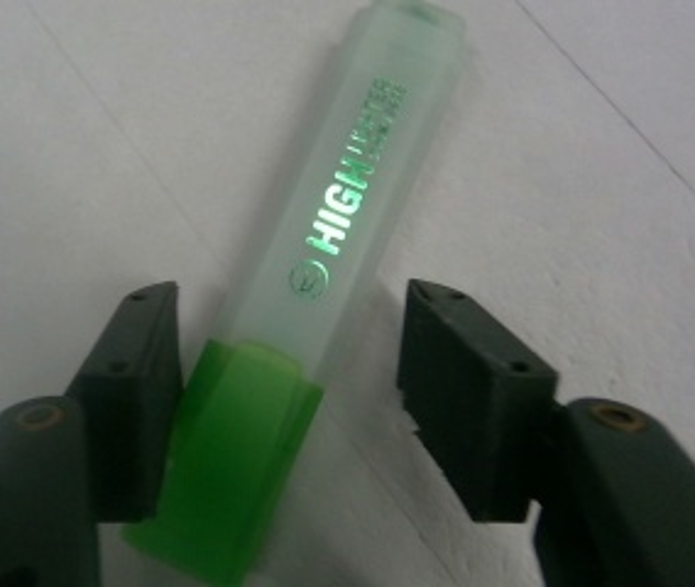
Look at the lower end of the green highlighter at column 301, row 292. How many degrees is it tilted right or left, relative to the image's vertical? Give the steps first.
Ends: lower column 178, row 567; upper column 429, row 4
Result: left by 24°
